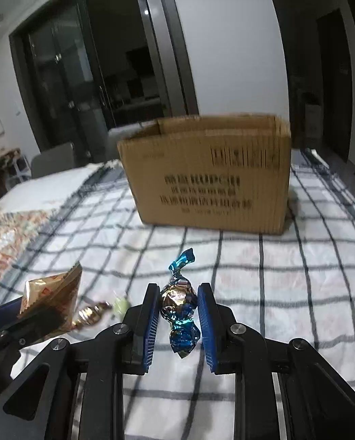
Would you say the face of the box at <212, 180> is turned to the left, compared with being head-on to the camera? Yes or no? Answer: yes
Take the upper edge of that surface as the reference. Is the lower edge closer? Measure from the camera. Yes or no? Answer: no
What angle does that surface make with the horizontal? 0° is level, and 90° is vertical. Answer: 90 degrees
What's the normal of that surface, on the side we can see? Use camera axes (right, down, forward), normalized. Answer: [-0.34, 0.61, -0.71]
